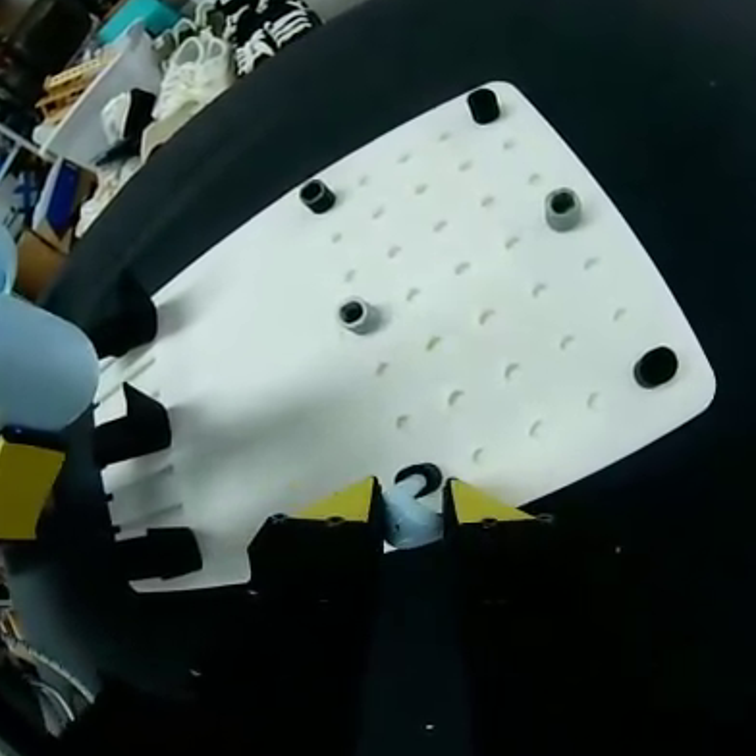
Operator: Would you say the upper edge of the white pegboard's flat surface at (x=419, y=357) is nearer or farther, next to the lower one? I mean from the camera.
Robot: Farther.
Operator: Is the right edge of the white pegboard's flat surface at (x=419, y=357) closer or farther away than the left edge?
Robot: Closer.
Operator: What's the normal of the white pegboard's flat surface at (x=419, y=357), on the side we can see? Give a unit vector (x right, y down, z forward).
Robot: (-0.41, -0.14, -0.90)
